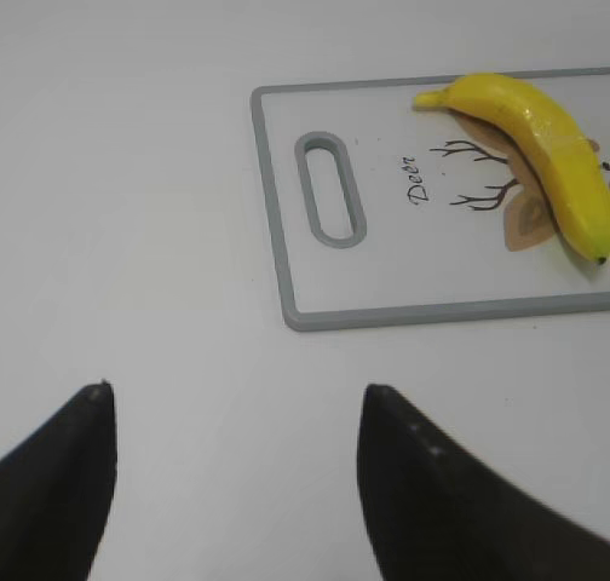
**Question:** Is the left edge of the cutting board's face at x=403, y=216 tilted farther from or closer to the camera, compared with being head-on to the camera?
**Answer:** Closer.

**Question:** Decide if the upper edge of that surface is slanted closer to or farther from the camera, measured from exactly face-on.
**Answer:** Farther.

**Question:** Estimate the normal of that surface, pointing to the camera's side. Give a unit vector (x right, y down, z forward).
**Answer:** (0.10, -0.51, -0.85)

